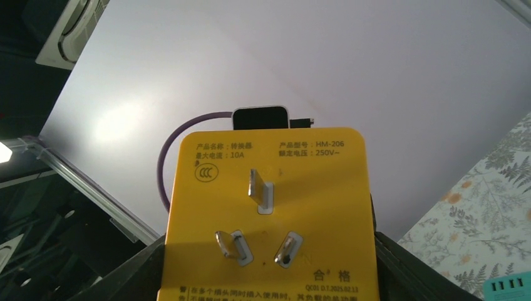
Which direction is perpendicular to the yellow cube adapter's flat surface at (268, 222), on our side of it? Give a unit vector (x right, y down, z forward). (-0.12, -0.37, -0.92)
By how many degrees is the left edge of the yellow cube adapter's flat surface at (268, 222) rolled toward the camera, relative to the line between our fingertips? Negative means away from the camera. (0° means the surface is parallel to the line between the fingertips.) -5
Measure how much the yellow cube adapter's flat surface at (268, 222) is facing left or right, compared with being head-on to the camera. left by 7 deg
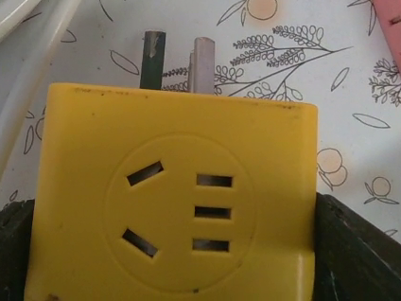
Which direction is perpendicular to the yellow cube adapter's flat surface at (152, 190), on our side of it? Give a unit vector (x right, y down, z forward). (0.12, 0.01, -0.99)
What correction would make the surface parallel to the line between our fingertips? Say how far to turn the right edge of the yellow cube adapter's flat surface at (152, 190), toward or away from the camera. turn it toward the camera by 3 deg
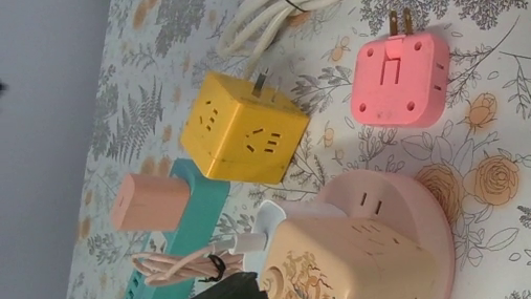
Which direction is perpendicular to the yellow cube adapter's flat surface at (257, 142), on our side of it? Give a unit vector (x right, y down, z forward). (0.41, 0.48, -0.77)
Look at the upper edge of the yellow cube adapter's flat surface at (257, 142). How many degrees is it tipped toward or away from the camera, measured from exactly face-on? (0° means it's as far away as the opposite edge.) toward by 31 deg
